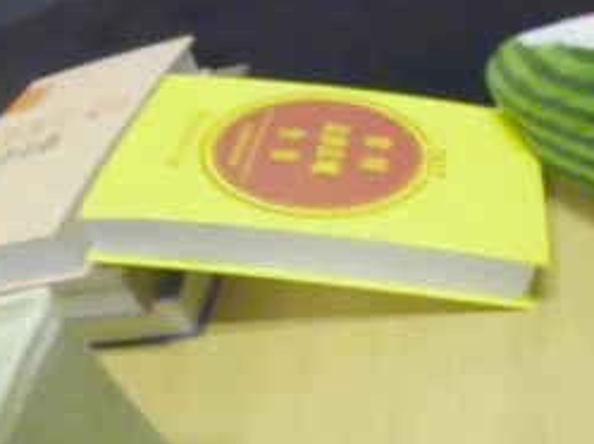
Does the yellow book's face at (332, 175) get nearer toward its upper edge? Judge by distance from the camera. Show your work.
Normal (right, down, forward): [0.05, -0.76, -0.64]
Result: No.
